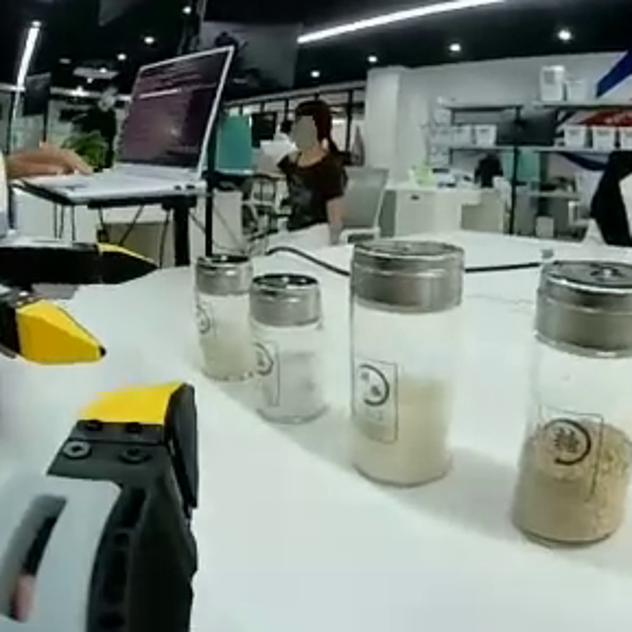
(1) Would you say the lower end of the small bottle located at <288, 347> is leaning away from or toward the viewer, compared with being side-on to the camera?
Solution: Away from the viewer
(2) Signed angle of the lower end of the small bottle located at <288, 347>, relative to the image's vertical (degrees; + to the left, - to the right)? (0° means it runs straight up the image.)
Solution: -1
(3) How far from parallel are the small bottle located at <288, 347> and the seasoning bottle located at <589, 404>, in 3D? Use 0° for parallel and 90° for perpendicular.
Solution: 4°
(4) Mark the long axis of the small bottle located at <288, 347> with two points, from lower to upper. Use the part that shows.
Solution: <290, 421> and <289, 273>
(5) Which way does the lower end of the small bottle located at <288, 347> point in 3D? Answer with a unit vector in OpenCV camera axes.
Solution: (-0.04, 0.96, 0.27)
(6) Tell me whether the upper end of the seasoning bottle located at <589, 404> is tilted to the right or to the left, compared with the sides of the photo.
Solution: To the right
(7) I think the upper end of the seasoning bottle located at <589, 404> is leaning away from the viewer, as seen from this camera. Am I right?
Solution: No
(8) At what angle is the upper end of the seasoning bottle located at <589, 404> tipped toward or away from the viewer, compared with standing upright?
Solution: 0°
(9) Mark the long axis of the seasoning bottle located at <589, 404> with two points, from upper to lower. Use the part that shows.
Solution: <607, 262> and <559, 542>
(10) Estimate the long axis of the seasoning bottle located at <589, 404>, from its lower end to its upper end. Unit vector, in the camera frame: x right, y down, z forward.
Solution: (-0.01, -0.95, -0.32)
